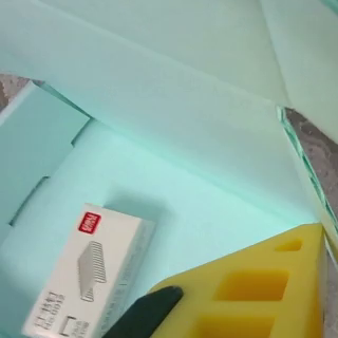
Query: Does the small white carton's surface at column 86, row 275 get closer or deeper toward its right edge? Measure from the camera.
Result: Closer.
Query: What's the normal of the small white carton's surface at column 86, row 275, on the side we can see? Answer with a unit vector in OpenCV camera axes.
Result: (-0.36, -0.23, -0.91)
